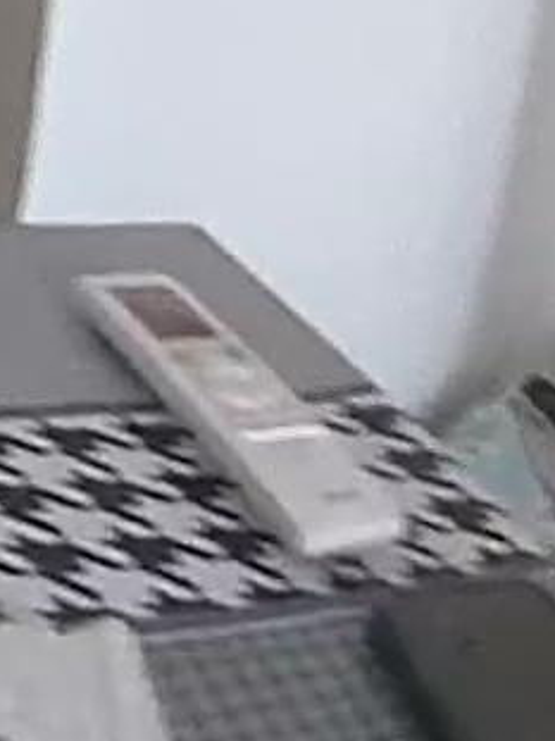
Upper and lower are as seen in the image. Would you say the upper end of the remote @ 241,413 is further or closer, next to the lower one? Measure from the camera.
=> further
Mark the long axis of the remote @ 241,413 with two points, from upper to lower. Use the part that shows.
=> 94,263 and 380,569
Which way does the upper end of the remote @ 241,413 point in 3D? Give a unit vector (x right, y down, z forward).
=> x=-0.55, y=-0.47, z=0.69
